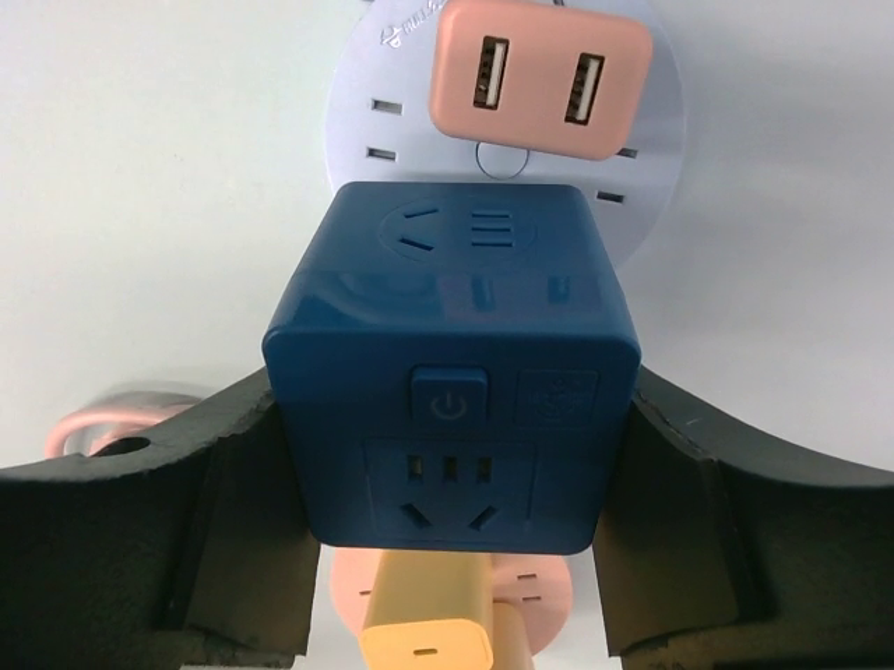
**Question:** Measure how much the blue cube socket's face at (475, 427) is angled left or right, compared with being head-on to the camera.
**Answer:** 3° left

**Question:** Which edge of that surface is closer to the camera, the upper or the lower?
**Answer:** upper

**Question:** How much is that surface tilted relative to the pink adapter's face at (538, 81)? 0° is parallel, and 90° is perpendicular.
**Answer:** 3°

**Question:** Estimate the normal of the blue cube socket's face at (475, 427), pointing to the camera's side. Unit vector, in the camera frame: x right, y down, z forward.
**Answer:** (-0.09, 0.53, -0.84)

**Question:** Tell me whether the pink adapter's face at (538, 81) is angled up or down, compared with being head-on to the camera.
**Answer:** down

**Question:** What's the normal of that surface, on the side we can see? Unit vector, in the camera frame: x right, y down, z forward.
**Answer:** (-0.05, 0.55, -0.83)

